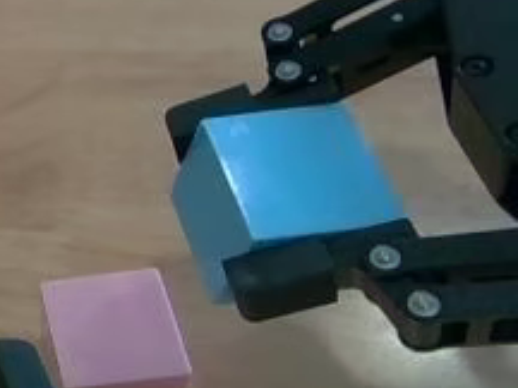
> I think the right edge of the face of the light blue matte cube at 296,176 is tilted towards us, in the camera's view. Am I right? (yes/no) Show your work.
Normal (right, down, forward): (0.26, -0.52, -0.81)
Result: No.
